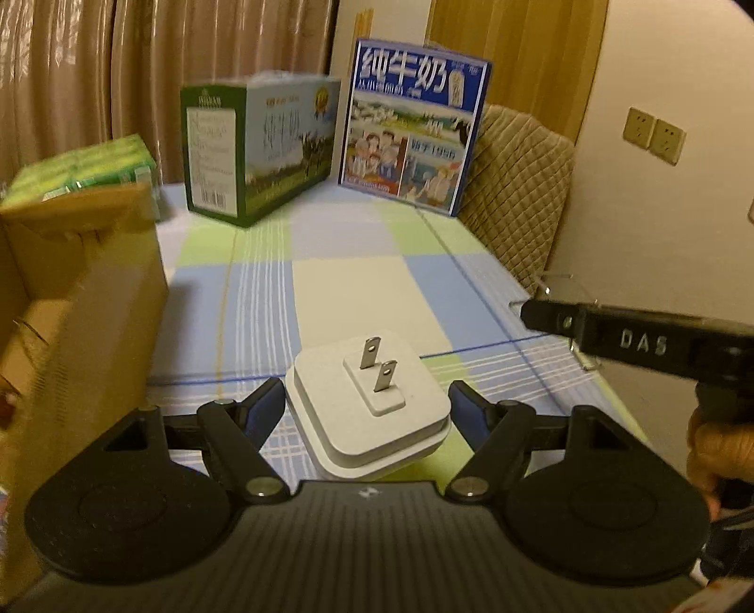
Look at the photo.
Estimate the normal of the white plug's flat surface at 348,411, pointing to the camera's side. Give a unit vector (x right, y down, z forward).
x=0.10, y=-0.71, z=-0.70
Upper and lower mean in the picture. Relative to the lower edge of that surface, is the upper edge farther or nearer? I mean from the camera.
farther
